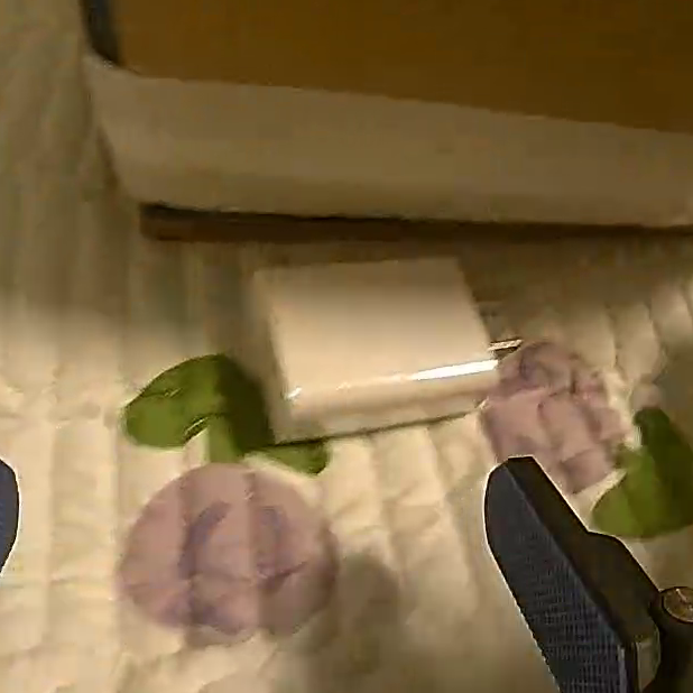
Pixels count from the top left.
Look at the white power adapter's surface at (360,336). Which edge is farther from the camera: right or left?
Right.
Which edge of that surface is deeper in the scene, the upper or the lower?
Upper.
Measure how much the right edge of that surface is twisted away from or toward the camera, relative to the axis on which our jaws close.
5° away.
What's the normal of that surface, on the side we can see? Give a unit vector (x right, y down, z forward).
x=0.23, y=-0.44, z=-0.87
